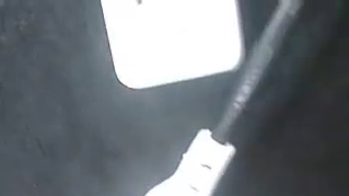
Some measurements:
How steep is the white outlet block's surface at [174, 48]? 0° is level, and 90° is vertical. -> 5 degrees
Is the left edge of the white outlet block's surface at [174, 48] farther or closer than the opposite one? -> farther
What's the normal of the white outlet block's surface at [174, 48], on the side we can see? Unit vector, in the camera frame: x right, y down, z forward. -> (-0.19, 0.13, -0.97)
